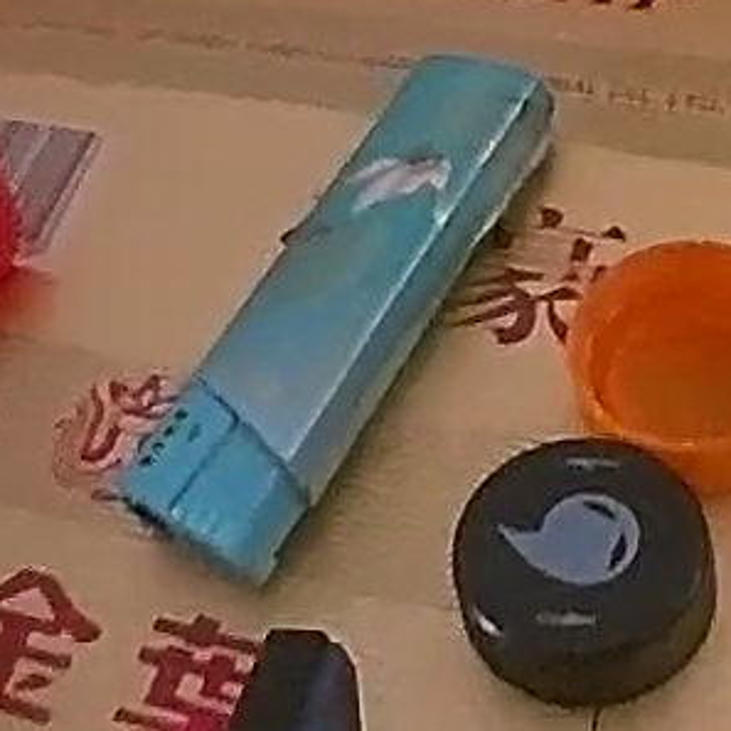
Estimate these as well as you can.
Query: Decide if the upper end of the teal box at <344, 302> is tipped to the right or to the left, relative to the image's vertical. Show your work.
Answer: Ends: upper <509, 55>; lower <184, 551>
Result: right
